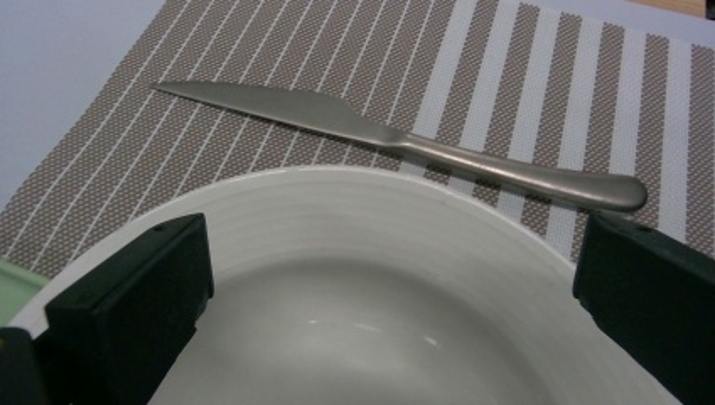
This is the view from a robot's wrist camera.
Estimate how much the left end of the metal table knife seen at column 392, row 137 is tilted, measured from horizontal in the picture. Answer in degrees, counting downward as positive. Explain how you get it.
Ends: left column 156, row 72; right column 642, row 209
Result: -16
